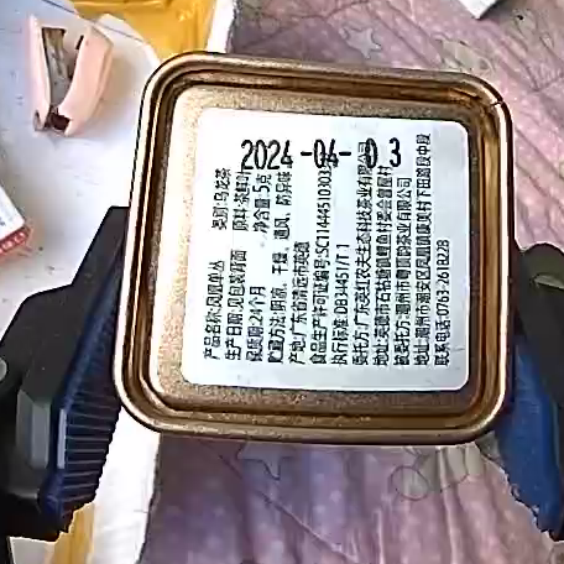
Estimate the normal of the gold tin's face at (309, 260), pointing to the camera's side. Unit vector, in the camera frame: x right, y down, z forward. x=0.07, y=-0.08, z=-0.99
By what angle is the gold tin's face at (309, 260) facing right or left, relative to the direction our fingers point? 6 deg right
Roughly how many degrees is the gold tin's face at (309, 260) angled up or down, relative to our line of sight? 6 deg up
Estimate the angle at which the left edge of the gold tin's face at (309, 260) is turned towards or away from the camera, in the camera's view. 6 deg towards
